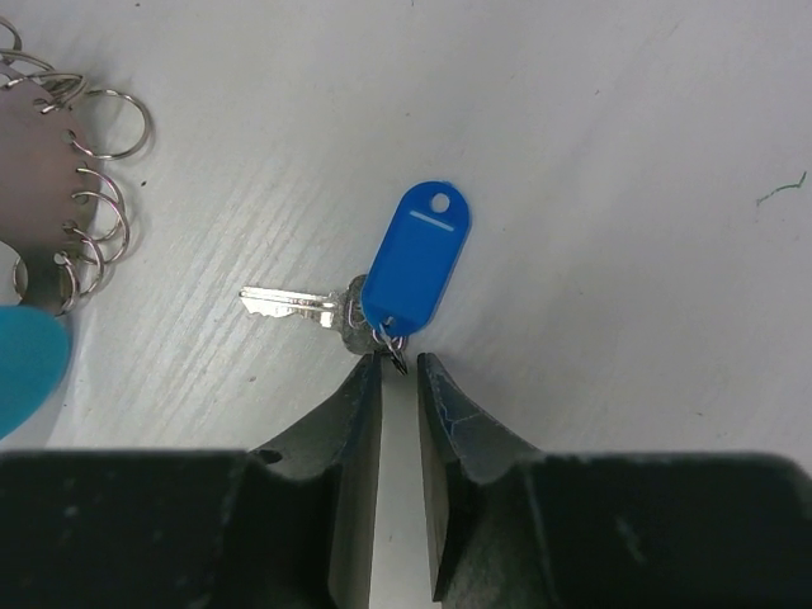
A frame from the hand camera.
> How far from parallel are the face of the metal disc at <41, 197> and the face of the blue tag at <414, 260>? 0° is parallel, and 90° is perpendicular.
65 degrees
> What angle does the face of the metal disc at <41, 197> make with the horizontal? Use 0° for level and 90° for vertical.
64 degrees
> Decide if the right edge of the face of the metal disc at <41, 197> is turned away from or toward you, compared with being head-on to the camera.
away from me
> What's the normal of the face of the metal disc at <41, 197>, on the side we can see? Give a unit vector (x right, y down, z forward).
(0.86, 0.22, -0.46)
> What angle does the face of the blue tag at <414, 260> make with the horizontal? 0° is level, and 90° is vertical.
4 degrees
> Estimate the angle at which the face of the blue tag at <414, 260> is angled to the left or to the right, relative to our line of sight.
1 degree to the left
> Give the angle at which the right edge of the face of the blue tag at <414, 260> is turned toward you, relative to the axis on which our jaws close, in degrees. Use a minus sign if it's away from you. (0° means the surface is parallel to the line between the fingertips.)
2
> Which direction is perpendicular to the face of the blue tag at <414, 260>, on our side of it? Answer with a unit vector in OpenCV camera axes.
(-0.03, -0.05, -1.00)
